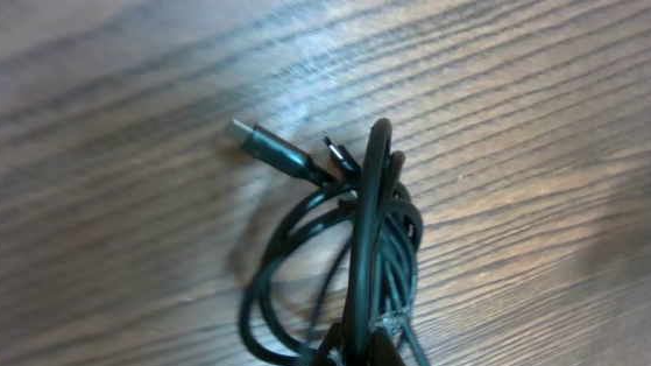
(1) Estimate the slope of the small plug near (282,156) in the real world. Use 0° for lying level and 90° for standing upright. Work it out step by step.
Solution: Ends: right (333,183); left (226,126)
Axis, left to right (right, down, forward): x=0.86, y=0.46, z=0.21
Up: x=0.23, y=0.13, z=-0.96
Result: 3 degrees
